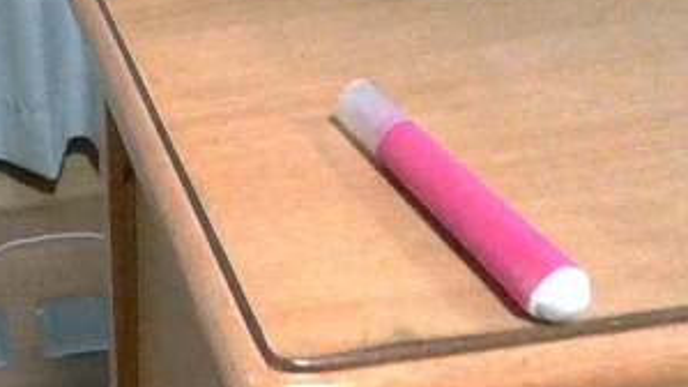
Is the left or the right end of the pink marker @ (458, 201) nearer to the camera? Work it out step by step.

Ends: left (344, 90); right (577, 318)
Axis, right to left (right, down, forward): (-0.37, -0.45, 0.81)
Result: The right end

